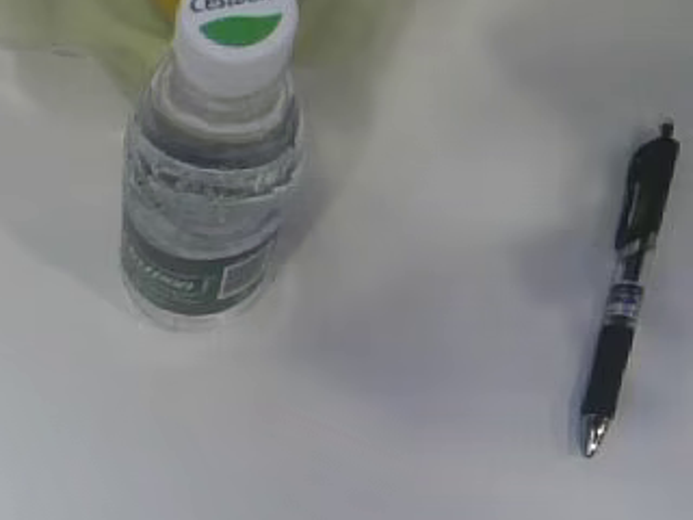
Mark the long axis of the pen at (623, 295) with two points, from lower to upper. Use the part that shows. (590, 456) and (658, 124)
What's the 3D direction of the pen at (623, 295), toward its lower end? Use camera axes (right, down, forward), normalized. [-0.20, 0.87, -0.45]
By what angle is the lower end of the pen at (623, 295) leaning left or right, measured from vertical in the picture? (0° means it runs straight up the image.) 12° left
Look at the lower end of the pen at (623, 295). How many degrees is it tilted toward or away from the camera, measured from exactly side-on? 27° toward the camera
